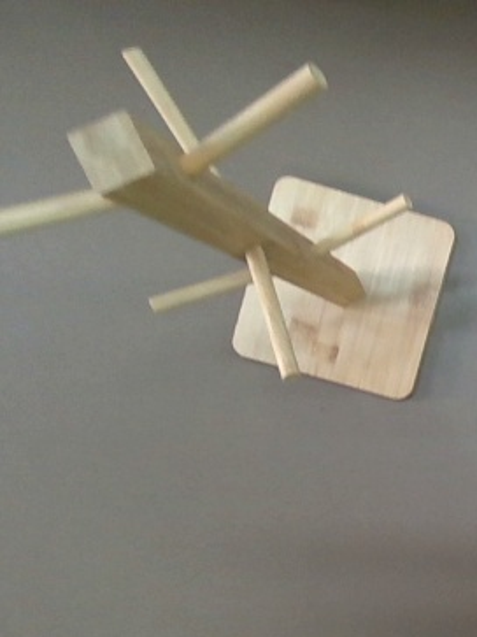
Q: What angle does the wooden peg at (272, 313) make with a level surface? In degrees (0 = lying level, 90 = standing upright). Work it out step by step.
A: Ends: upper (253, 246); lower (291, 377)
Axis, lower to upper (right, down, forward): (-0.21, -0.89, 0.41)
Up: (-0.39, -0.11, -0.91)
Result: 11 degrees
